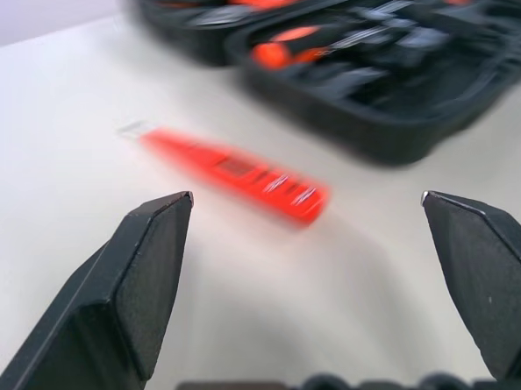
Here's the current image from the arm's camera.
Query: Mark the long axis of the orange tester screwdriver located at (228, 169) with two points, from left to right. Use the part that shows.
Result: (123, 126) and (324, 208)
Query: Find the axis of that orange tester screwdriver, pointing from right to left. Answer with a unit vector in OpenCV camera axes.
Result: (-0.81, -0.35, 0.46)
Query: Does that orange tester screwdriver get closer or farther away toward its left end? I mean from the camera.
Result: Farther away.
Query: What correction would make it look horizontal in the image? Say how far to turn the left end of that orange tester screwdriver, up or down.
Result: Turn it 22 degrees down.
